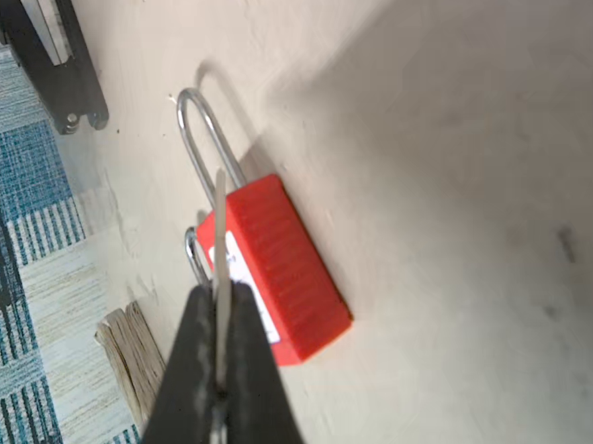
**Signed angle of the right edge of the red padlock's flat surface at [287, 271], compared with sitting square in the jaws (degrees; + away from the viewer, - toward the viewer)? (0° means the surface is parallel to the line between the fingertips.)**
11

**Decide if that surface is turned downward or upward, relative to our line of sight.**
upward

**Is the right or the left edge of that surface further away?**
the right edge

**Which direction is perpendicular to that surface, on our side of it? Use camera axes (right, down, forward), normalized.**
(0.34, -0.24, -0.91)

